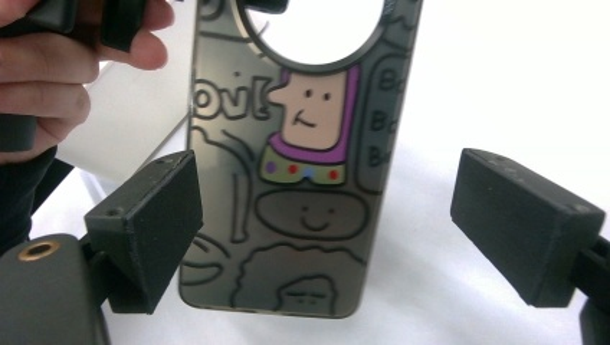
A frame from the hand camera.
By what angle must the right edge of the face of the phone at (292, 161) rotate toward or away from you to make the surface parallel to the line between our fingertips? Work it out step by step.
Normal (right, down, forward): (0.02, 0.22, -0.98)
Line between the fingertips: (1.00, 0.01, 0.01)
Result: turn it 1 degree toward me

